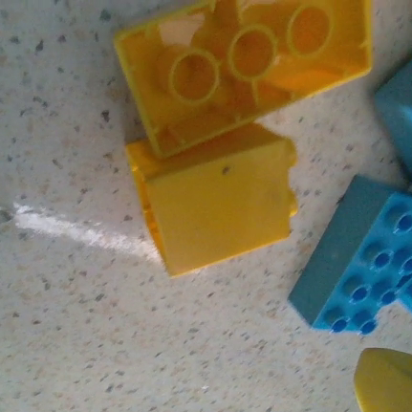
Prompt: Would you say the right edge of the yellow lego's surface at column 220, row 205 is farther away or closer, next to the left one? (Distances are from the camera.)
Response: farther away

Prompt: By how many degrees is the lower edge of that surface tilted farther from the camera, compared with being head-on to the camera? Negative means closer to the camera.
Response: 27

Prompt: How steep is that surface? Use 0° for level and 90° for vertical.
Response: 1°

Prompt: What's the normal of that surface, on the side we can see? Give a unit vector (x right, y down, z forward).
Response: [0.33, 0.42, -0.85]

